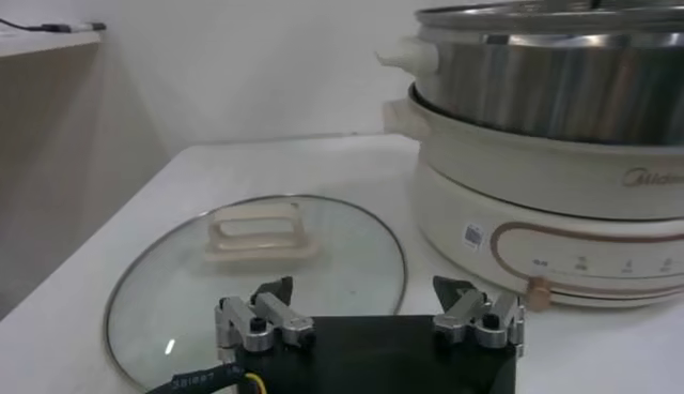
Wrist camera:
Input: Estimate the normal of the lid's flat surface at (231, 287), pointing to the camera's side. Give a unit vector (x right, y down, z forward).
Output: (-0.06, -0.86, -0.51)
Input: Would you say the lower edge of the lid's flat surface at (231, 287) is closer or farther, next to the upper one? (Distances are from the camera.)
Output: Closer
